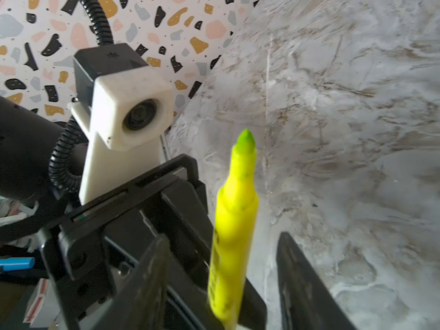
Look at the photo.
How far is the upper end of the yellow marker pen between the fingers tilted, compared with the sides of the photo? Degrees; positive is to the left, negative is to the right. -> -7
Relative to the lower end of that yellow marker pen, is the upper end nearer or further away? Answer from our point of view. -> nearer
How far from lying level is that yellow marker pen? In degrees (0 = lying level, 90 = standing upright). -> 34 deg
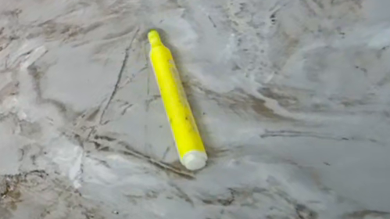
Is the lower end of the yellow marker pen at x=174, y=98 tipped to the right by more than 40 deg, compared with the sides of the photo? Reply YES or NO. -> NO
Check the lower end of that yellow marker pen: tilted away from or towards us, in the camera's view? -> towards us
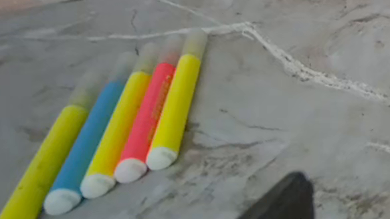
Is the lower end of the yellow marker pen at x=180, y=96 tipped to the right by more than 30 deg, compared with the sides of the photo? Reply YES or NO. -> NO
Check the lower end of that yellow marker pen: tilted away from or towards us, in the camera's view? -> towards us
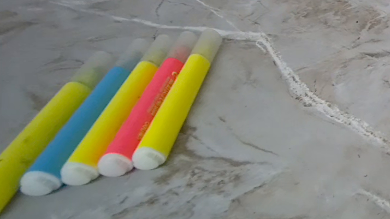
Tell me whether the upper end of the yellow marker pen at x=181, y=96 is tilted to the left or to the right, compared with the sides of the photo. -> to the right
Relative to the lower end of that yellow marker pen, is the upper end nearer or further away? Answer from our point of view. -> further away
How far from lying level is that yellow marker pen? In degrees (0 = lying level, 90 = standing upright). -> 0 deg
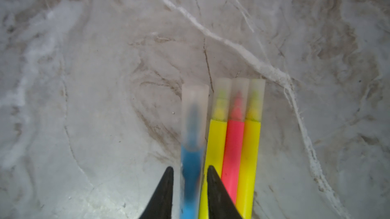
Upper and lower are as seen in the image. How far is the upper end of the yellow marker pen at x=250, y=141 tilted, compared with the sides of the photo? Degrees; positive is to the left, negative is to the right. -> -6
